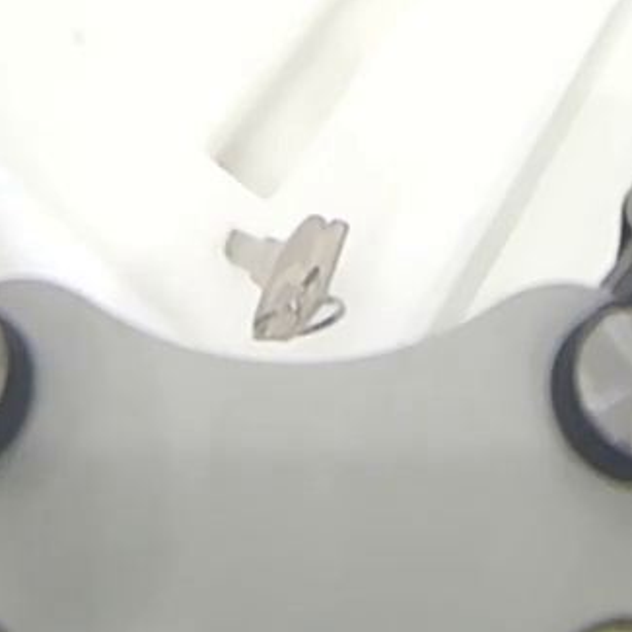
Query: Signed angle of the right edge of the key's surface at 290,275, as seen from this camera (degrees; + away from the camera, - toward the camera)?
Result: -20
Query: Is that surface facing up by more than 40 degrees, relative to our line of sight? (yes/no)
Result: no
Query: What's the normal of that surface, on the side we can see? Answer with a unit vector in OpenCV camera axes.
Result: x=-0.31, y=-0.32, z=-0.90
